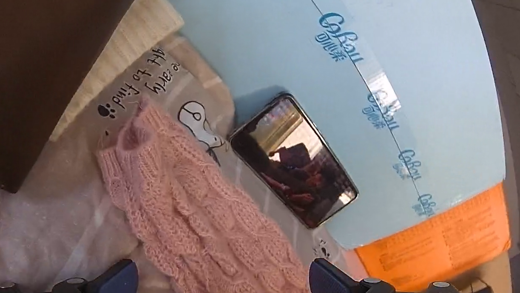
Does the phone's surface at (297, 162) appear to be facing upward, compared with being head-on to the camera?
no

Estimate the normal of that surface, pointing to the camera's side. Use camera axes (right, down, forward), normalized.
x=0.24, y=0.41, z=-0.88

